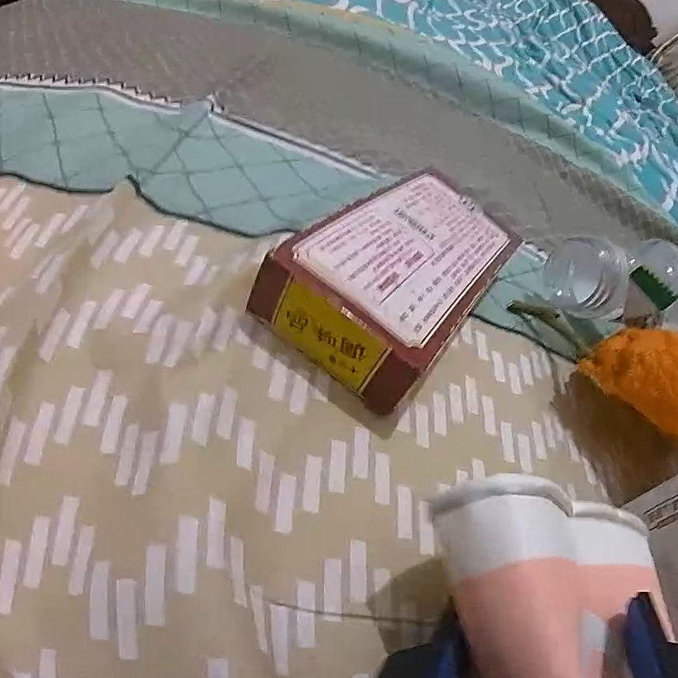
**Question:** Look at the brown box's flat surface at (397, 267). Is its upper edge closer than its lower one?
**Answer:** no

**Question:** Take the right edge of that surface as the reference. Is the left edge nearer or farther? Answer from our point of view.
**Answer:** nearer

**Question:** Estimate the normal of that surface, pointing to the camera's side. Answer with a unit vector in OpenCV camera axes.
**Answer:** (0.37, -0.63, -0.68)

